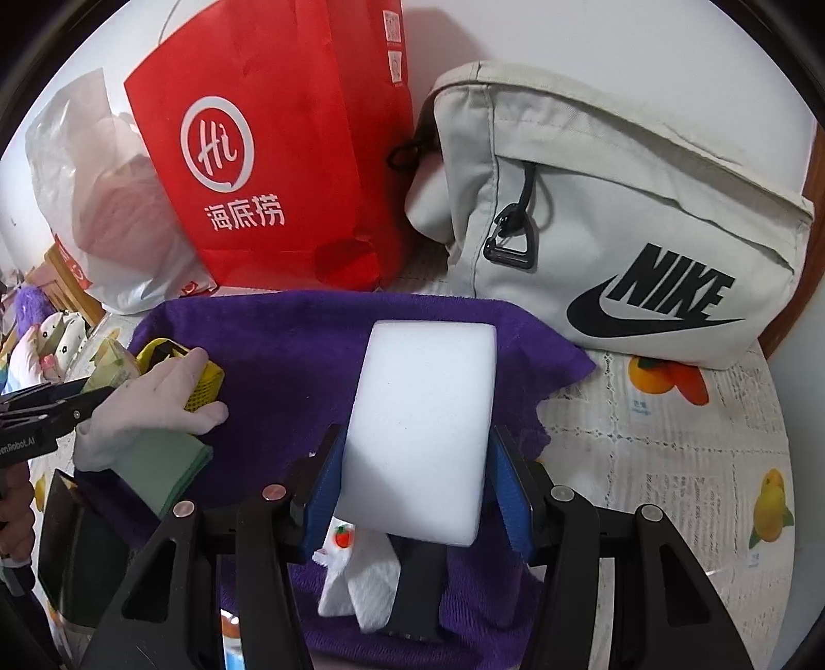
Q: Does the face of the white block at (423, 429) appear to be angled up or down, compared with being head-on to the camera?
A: Up.
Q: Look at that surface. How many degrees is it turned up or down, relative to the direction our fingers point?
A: Up by 37 deg.
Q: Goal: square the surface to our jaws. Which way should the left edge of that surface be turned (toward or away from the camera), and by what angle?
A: Turn it toward the camera by 10 deg.
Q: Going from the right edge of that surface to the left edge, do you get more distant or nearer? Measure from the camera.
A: More distant.
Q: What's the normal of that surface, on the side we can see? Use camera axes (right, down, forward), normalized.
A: x=-0.19, y=-0.42, z=-0.89
